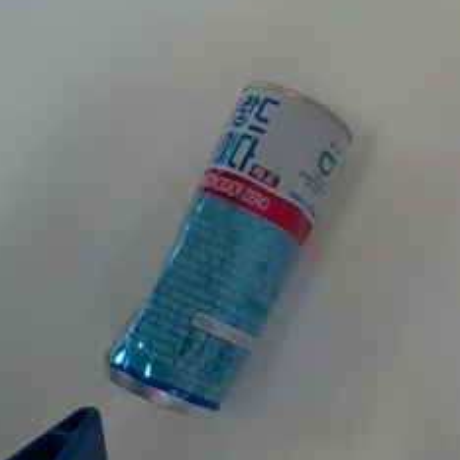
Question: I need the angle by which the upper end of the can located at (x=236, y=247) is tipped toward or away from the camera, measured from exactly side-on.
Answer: away by 7 degrees

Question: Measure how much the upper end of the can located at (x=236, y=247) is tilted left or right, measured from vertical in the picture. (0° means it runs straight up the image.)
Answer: right by 26 degrees

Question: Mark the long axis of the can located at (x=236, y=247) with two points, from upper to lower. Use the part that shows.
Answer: (x=310, y=98) and (x=158, y=404)

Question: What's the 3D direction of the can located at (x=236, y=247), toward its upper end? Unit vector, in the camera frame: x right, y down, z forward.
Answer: [0.44, -0.89, 0.13]

